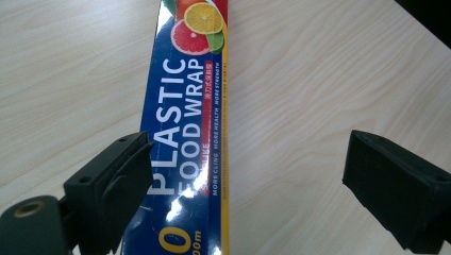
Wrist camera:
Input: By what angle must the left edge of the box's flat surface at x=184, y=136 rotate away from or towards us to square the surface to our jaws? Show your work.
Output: Normal (right, down, forward): x=0.13, y=-0.38, z=-0.91
Line between the fingertips: x=1.00, y=0.00, z=0.00
Result: turn it 8 degrees away from us
